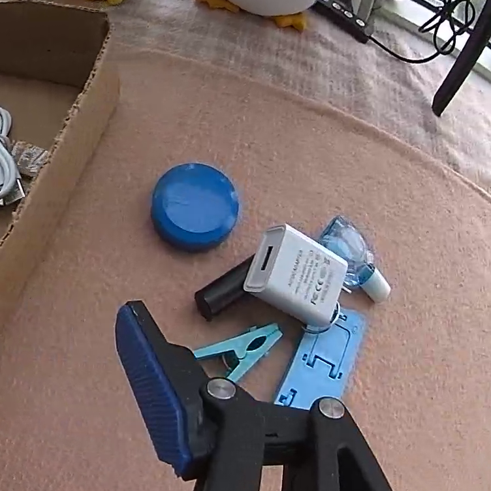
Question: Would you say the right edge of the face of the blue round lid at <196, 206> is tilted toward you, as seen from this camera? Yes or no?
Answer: No.

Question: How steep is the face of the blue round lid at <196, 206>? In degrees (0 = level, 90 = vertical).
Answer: 2°.

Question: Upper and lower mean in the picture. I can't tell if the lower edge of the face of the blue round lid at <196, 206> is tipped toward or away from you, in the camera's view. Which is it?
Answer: Toward.

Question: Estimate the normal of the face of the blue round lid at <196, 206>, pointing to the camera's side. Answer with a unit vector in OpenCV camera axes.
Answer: x=0.28, y=-0.37, z=-0.89

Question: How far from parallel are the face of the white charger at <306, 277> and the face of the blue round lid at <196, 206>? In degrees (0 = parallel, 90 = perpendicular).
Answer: 21°.

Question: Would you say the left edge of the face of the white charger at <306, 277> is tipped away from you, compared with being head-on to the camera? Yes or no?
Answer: No.

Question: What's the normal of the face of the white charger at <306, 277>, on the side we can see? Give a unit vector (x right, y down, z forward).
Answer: x=0.47, y=-0.06, z=-0.88

